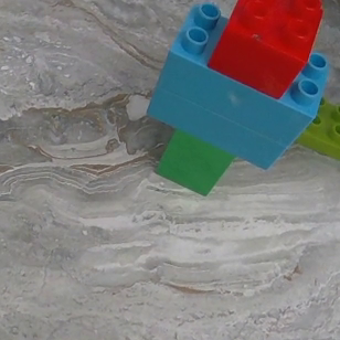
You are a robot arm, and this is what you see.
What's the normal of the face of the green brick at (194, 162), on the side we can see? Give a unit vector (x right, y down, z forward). [-0.29, 0.71, -0.64]
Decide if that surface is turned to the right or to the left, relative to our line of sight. to the left
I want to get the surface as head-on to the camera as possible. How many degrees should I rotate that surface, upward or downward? turn it upward by 47 deg
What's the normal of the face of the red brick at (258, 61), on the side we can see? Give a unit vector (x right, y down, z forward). [-0.31, 0.71, -0.64]
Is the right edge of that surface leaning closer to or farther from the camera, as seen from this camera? closer to the camera
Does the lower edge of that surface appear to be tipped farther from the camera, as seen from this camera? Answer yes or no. yes
